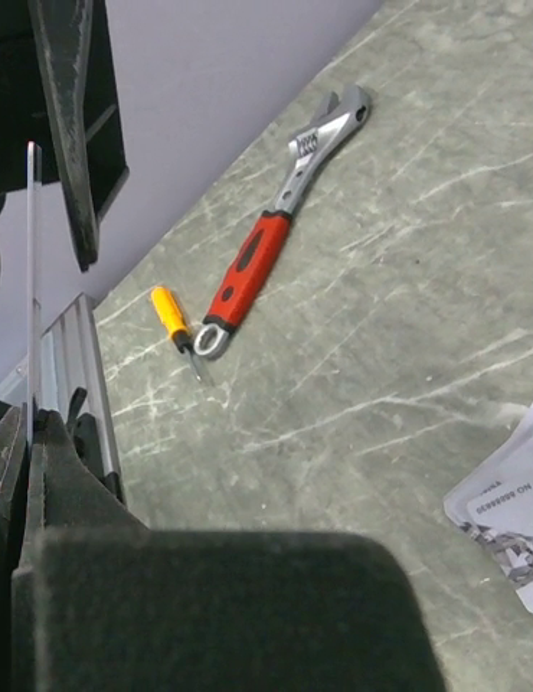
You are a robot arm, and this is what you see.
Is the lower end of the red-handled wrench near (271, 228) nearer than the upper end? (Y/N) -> Y
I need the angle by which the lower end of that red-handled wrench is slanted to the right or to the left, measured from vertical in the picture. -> To the left by 28 degrees
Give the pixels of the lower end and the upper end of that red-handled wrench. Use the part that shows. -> (201, 356) and (349, 83)
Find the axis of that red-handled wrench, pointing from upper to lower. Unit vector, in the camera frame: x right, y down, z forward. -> (-0.45, 0.87, -0.19)
